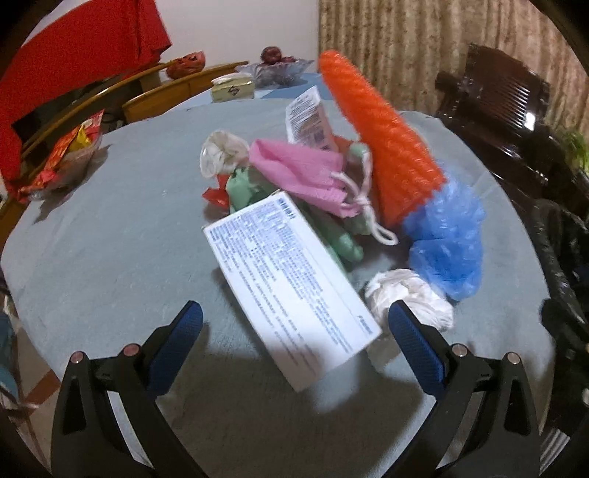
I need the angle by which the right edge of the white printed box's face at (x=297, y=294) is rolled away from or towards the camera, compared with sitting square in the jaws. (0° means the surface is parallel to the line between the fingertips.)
away from the camera by 3°
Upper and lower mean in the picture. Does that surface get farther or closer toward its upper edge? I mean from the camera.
farther
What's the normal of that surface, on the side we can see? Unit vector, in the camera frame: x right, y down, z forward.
(0.06, -0.42, -0.90)
